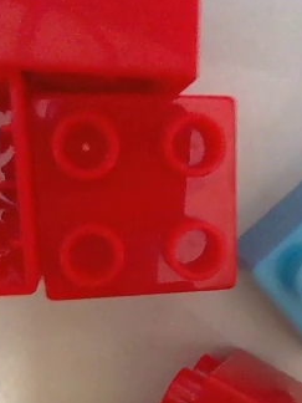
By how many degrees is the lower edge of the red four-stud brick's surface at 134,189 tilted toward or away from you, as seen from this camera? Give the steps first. Normal (right, down, forward): x=0.16, y=0.06, z=-0.99
Result: away from me by 2°
